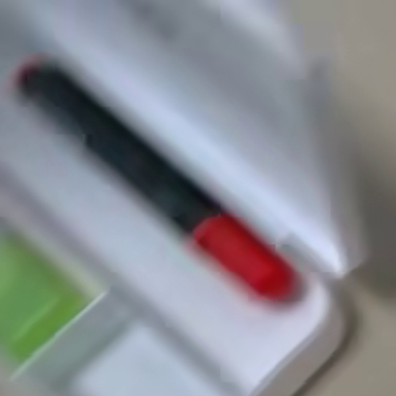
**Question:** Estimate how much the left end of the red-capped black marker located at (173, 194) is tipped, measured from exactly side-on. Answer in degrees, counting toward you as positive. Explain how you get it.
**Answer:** Ends: left (24, 65); right (290, 295)
Axis, right to left (right, down, forward): (-0.58, -0.52, 0.63)
Result: -42

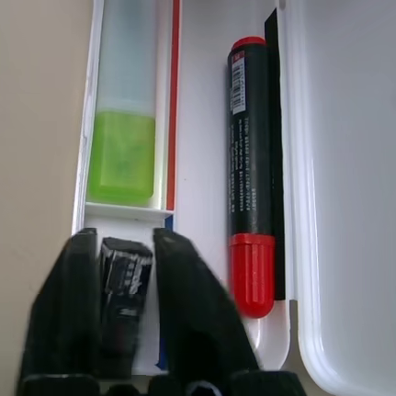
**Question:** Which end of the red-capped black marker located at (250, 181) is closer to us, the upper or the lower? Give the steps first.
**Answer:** Ends: lower (253, 317); upper (245, 37)
Axis, upper to lower (right, down, forward): (0.00, 0.96, -0.27)
Result: lower

